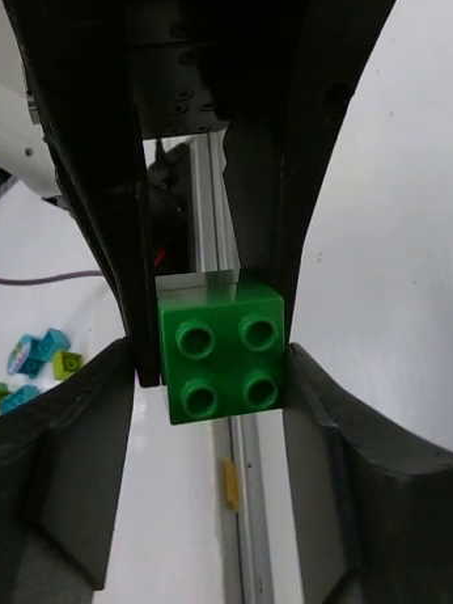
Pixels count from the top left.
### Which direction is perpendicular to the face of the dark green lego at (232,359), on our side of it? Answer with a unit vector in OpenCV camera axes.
x=0.17, y=0.21, z=-0.96

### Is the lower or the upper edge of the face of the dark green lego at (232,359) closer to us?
the upper edge

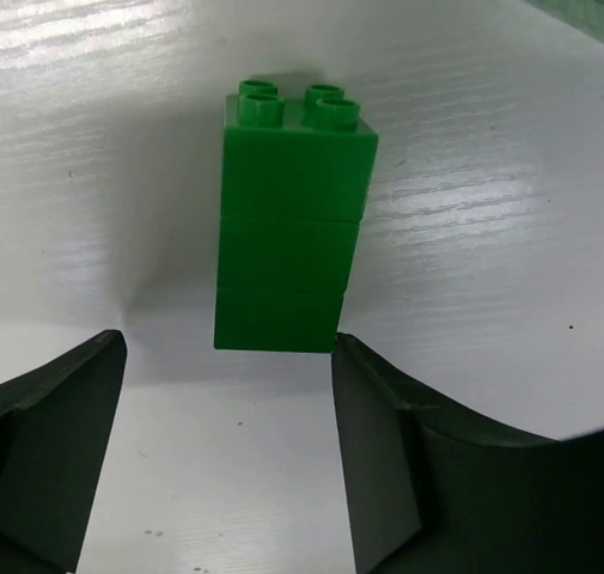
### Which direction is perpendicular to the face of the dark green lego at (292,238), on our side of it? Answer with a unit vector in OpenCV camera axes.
x=0.10, y=0.52, z=-0.85

